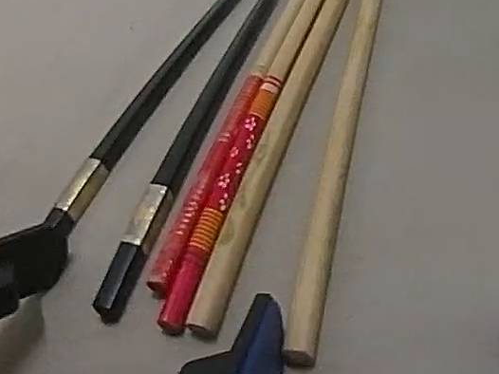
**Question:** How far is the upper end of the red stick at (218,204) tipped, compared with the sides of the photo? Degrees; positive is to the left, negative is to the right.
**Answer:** -23

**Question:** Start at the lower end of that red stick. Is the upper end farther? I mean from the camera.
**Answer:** Yep.

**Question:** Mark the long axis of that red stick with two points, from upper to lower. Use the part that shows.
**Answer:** (275,78) and (166,331)

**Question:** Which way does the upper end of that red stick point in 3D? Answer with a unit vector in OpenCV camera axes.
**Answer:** x=0.32, y=-0.76, z=0.56

